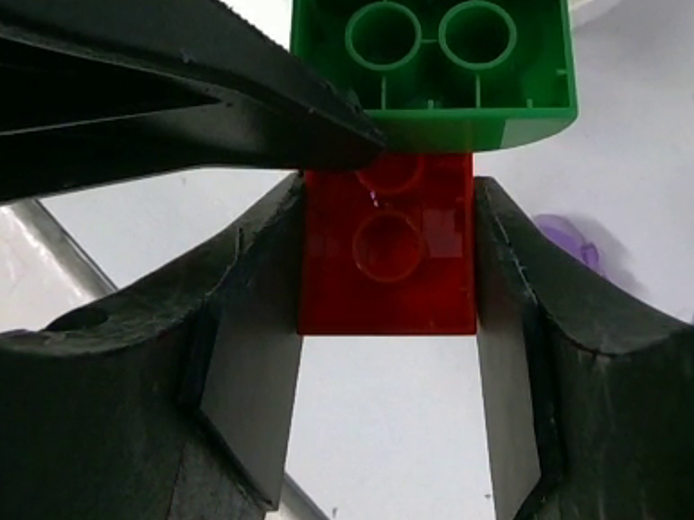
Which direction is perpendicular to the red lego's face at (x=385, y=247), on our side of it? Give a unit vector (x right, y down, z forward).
(-0.11, -0.07, -0.99)

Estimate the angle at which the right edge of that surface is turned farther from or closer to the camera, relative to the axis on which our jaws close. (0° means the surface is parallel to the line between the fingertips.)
0°

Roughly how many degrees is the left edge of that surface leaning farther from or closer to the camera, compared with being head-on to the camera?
farther by 3°

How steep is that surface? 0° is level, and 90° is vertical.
22°

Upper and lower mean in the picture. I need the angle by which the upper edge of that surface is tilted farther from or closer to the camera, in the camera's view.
farther by 5°

